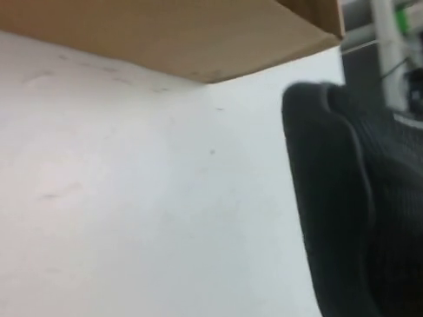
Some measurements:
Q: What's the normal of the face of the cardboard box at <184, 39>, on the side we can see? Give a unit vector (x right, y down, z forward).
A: [0.13, 0.98, -0.11]
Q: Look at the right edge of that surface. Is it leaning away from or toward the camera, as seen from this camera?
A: Away
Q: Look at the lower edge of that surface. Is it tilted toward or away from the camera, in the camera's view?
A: Away
